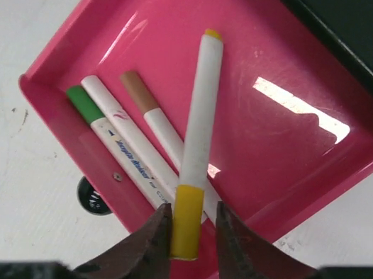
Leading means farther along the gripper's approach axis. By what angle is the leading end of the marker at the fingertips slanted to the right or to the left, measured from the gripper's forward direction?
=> 8° to the right.
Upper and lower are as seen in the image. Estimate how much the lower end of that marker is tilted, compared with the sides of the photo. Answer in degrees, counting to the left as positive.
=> 8
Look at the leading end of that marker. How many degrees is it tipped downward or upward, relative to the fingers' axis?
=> 19° upward.
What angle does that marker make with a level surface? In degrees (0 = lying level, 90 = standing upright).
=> 20°.
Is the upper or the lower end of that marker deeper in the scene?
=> The upper end.
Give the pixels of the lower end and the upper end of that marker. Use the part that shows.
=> (x=180, y=259) and (x=213, y=30)
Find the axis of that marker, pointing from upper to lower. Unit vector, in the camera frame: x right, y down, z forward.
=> x=-0.14, y=0.88, z=-0.45
